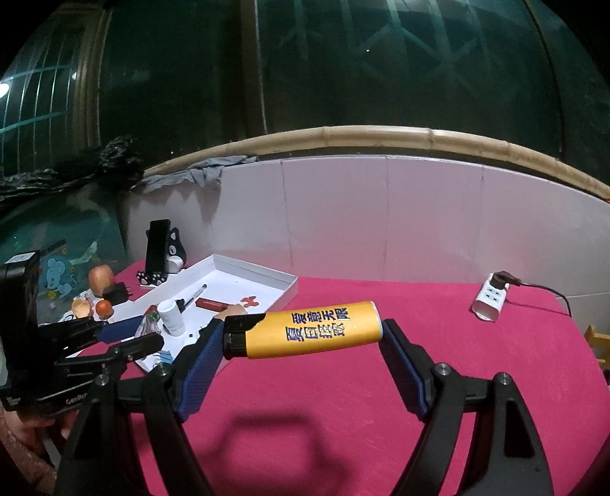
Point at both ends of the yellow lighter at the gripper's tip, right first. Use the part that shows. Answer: (380, 319) and (222, 339)
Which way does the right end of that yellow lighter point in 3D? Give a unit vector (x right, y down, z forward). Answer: x=0.99, y=-0.10, z=0.11
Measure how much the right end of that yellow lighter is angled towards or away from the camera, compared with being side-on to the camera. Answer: Away by 4 degrees.
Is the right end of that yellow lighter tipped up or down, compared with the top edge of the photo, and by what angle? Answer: Up by 7 degrees.
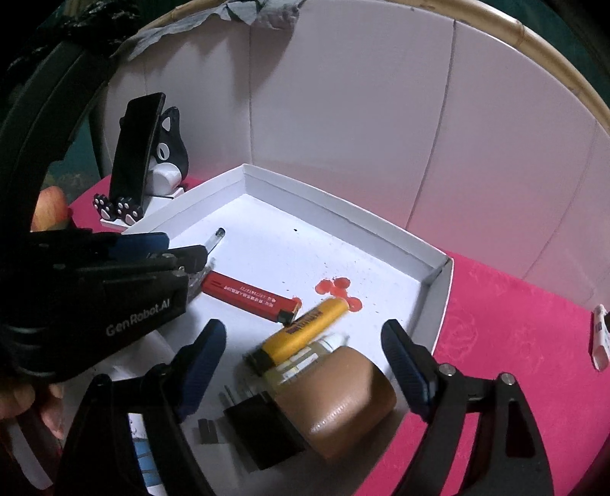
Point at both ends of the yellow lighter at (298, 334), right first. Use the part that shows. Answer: (343, 298) and (250, 367)
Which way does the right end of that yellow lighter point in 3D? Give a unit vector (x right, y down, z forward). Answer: x=0.73, y=-0.40, z=0.55
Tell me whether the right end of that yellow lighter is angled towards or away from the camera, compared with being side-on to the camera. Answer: Away.
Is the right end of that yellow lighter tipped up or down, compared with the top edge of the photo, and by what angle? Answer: Up by 37 degrees.
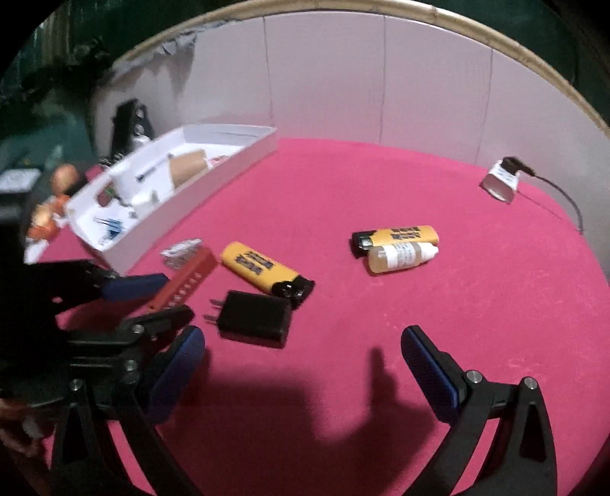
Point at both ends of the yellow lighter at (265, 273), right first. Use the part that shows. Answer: (308, 297) and (224, 249)
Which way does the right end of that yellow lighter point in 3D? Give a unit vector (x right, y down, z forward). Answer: x=0.82, y=0.37, z=-0.44
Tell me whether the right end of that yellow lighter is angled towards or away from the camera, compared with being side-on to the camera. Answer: Towards.
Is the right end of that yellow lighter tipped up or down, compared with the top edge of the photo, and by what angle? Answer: Down by 30 degrees.
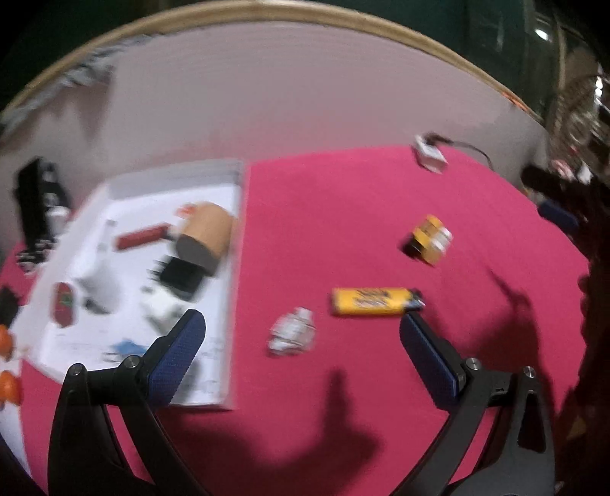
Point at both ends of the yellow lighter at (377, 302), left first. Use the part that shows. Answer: (330, 303) and (424, 300)
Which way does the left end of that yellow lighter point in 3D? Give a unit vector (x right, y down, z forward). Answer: x=-1.00, y=-0.02, z=0.00
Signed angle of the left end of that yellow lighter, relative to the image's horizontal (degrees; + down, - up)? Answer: 1
